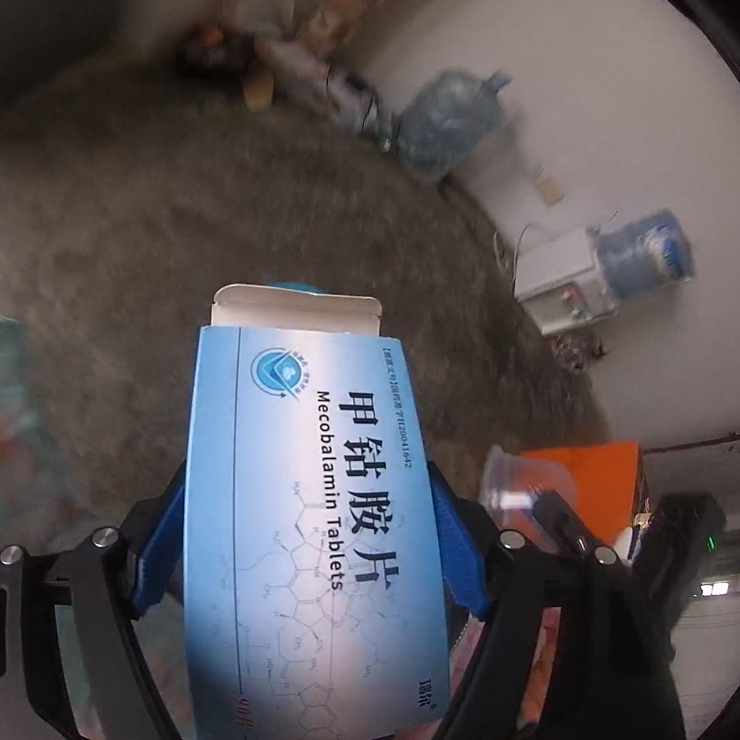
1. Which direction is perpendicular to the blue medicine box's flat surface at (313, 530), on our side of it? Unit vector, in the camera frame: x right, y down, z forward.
x=0.30, y=-0.58, z=-0.76
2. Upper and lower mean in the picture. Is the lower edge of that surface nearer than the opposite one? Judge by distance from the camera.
Yes.
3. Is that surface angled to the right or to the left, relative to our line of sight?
To the right.
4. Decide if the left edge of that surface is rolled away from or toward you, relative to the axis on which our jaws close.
Toward me.
